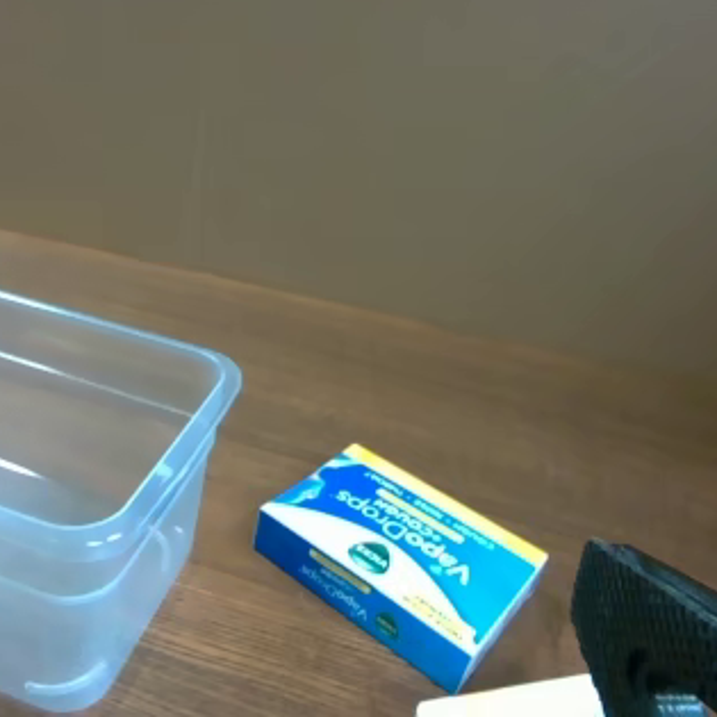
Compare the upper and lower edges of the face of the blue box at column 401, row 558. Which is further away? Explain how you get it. Normal (right, down, forward): (0.19, -0.85, -0.49)
Result: upper
